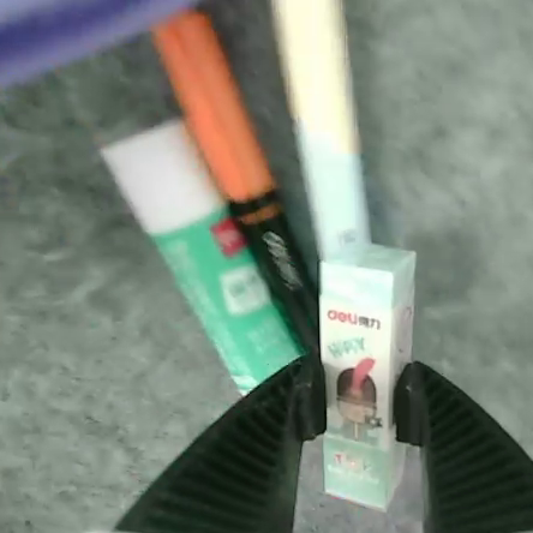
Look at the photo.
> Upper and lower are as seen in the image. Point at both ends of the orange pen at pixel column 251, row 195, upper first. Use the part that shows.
column 172, row 15 and column 318, row 348
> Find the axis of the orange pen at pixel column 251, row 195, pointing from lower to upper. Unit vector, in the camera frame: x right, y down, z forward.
x=-0.38, y=-0.87, z=-0.30
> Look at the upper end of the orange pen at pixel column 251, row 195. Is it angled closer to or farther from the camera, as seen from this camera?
closer to the camera
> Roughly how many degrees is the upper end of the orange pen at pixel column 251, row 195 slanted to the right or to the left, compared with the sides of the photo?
to the left by 24°
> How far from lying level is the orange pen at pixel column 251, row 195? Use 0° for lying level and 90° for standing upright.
1°
